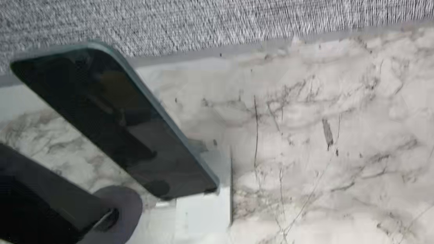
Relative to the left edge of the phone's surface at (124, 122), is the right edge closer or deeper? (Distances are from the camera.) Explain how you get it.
Normal (right, down, forward): x=-0.20, y=0.60, z=-0.77
Result: closer
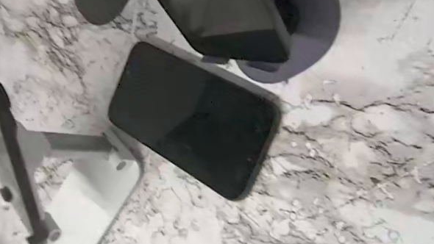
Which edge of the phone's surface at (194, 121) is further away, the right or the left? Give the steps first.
Normal (right, down, forward): x=-0.50, y=-0.16, z=-0.85
Result: left
